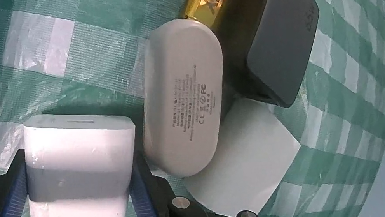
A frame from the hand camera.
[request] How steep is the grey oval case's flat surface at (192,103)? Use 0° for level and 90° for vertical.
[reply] 3°
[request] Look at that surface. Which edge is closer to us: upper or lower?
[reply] upper
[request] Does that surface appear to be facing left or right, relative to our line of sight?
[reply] right
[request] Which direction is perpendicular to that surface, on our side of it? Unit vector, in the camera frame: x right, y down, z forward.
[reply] x=0.37, y=0.18, z=-0.91
